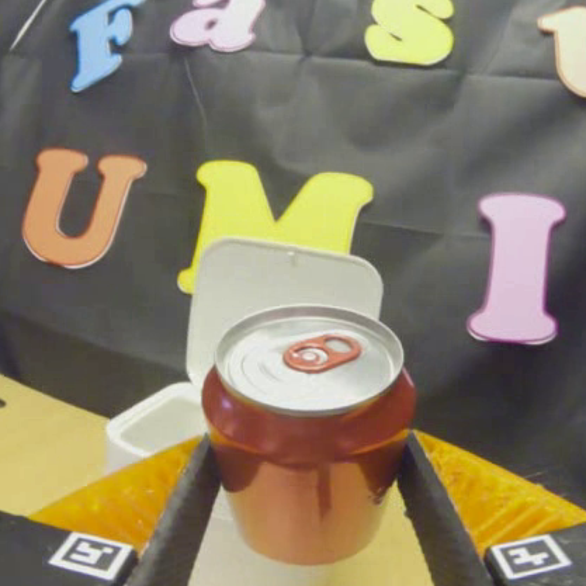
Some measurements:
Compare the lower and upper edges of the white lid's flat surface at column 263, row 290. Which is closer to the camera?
Upper.

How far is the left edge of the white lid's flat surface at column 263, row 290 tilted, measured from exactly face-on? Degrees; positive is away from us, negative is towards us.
11

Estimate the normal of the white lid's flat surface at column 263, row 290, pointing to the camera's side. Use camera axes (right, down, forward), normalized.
(-0.12, 0.15, -0.98)

